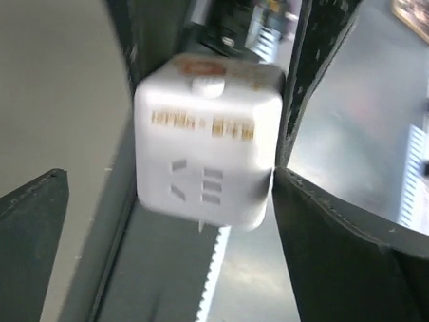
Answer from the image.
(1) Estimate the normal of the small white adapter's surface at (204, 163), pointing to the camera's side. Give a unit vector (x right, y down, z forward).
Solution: [-0.22, 0.50, -0.83]
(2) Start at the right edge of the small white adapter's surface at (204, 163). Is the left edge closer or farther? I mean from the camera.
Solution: Farther.
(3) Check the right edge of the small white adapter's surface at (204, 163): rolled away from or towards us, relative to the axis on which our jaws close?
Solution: Towards.
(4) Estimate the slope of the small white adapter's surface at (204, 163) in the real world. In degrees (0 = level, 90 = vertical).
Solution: 57 deg.
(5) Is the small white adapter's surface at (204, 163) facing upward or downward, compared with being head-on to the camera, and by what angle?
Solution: Down by 32 deg.
